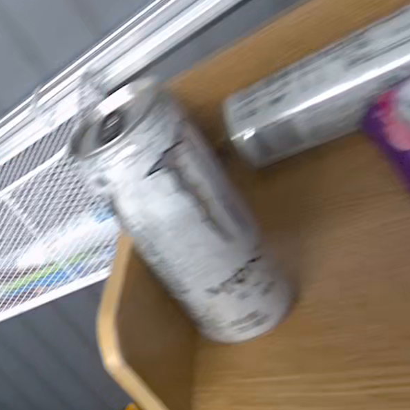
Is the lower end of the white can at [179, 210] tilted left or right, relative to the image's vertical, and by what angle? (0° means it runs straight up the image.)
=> Right by 34 degrees.
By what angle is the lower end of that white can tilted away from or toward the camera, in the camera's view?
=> Away by 32 degrees.
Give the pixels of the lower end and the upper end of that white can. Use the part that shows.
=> [261, 334] and [105, 97]
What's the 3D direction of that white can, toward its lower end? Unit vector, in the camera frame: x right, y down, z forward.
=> x=0.45, y=0.73, z=0.51
